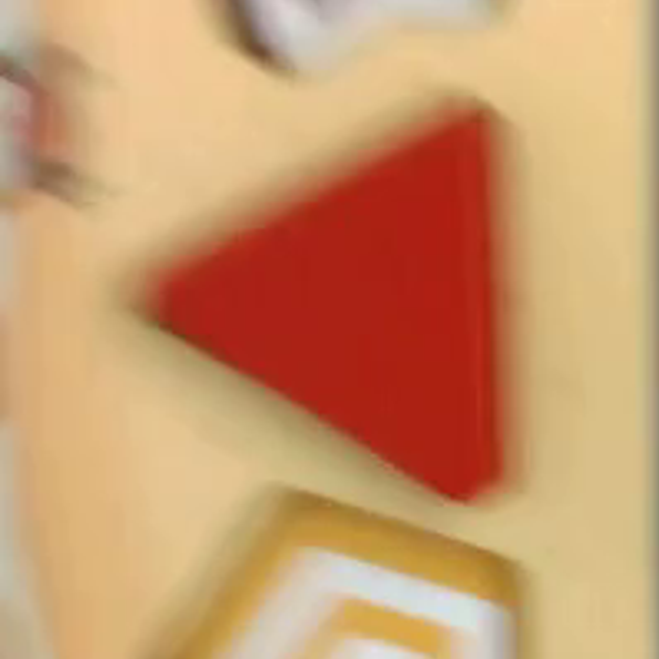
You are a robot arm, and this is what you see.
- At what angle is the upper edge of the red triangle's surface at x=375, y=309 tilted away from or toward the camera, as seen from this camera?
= 2° away from the camera
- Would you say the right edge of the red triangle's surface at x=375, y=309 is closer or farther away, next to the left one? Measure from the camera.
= Closer
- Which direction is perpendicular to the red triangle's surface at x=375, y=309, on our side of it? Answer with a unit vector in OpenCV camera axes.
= [-0.29, -0.02, -0.96]
